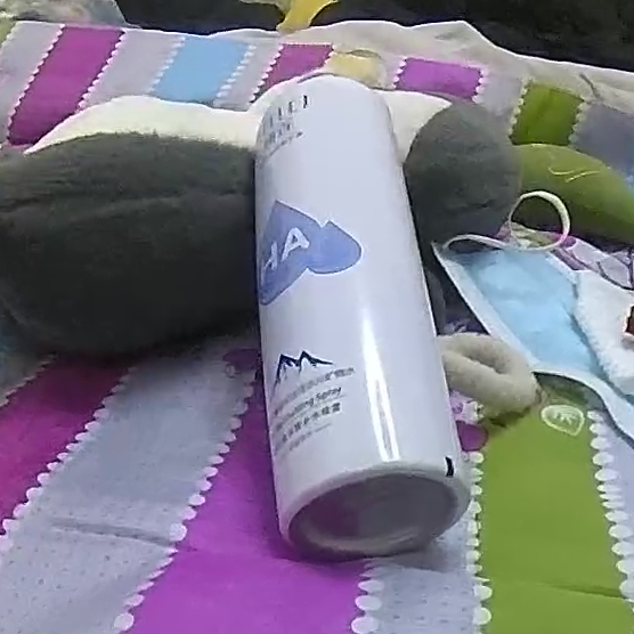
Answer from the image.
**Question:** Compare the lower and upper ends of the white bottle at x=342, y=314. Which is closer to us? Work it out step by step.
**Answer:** Ends: upper x=326, y=74; lower x=373, y=556
Axis, lower to upper (right, down, forward): x=-0.08, y=-0.75, z=0.65
Result: the lower end

